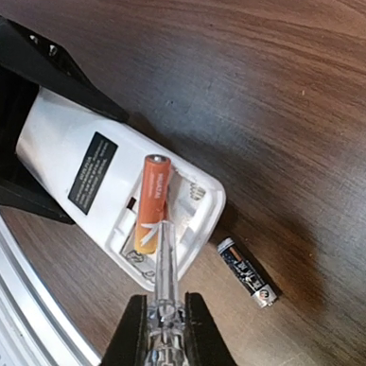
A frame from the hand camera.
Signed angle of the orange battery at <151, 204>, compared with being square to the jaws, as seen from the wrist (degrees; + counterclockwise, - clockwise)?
-11
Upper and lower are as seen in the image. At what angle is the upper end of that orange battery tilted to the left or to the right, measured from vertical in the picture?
9° right
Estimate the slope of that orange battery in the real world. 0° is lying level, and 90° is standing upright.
20°
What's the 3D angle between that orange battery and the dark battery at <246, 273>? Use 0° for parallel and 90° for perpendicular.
63°
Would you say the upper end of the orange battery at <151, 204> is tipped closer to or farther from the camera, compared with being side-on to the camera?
Closer
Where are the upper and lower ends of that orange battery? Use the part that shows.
<159, 155> and <143, 253>
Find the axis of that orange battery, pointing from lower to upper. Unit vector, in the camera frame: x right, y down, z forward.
x=0.17, y=-0.94, z=-0.29
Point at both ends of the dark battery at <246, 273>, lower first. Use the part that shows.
<272, 304> and <221, 242>
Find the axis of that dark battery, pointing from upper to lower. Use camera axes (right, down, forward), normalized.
x=0.58, y=0.71, z=-0.40
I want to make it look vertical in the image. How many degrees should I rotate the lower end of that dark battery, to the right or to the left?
Turn it 40° left
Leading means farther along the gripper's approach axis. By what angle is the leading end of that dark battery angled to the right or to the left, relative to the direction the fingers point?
36° left
